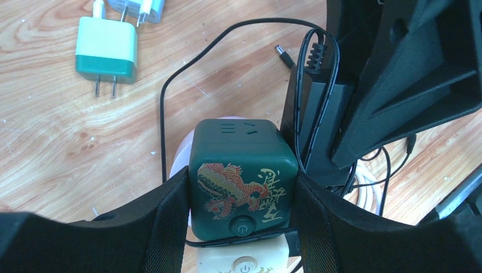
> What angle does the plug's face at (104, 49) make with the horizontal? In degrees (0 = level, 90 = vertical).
2 degrees.
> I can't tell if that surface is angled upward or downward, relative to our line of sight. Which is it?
Up.
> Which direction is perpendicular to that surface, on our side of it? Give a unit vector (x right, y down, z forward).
[0.25, -0.09, -0.96]
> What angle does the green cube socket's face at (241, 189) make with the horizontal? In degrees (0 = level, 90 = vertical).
20 degrees.
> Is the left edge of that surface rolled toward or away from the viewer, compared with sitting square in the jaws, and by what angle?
Toward by 10 degrees.
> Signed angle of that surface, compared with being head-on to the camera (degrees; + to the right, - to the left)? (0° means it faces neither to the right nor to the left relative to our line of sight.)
9
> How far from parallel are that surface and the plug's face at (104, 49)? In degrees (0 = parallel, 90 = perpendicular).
22 degrees.
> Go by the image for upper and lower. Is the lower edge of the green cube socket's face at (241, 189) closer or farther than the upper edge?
Farther.
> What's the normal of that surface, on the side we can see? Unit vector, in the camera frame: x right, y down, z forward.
[0.14, 0.27, -0.95]
